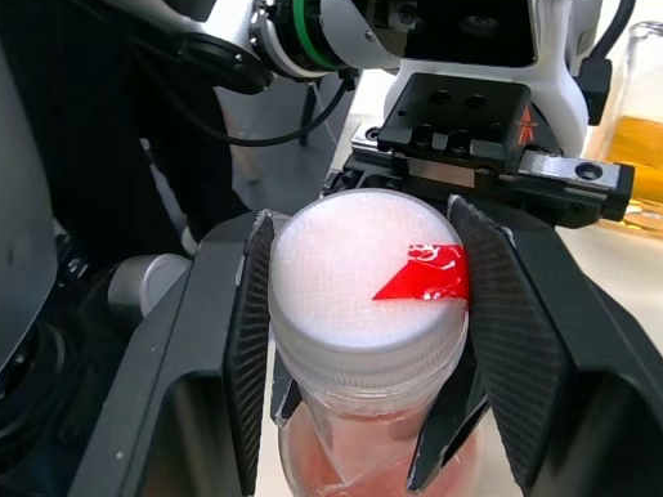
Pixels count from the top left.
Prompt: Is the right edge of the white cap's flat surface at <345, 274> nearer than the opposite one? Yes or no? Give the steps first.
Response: Normal (right, down, forward): (-0.17, -0.59, -0.79)
Result: Yes.

